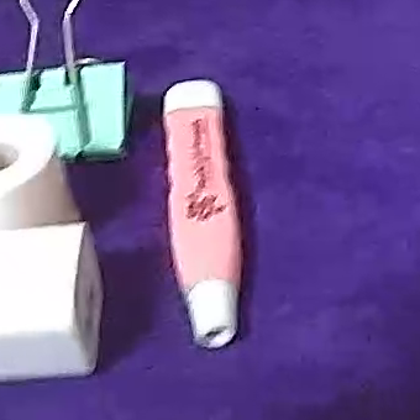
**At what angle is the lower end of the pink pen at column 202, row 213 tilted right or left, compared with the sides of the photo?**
5° right

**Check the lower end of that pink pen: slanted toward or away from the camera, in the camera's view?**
Toward

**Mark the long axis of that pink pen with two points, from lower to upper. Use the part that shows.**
column 216, row 347 and column 191, row 80

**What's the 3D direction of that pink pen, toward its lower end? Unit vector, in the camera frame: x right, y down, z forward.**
(0.08, 0.72, -0.69)

